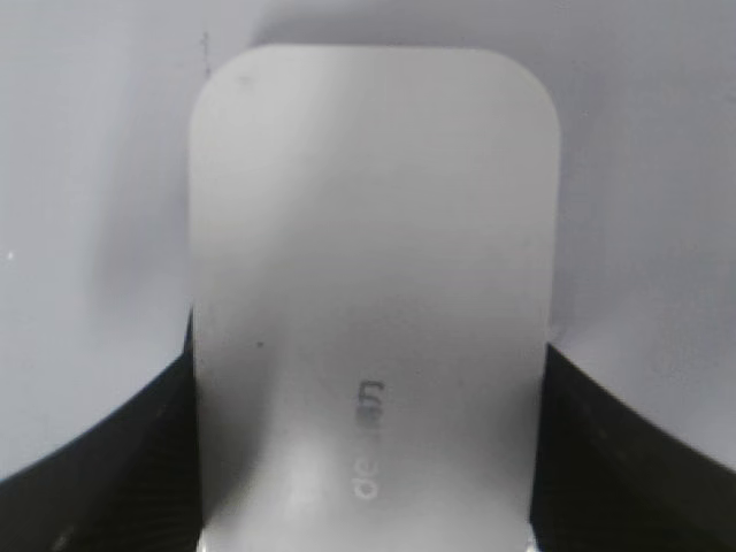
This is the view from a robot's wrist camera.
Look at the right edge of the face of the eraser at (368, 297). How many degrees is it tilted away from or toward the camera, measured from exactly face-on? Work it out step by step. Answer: Normal (right, down, forward): [0.00, 0.16, -0.99]
Result: 0 degrees.
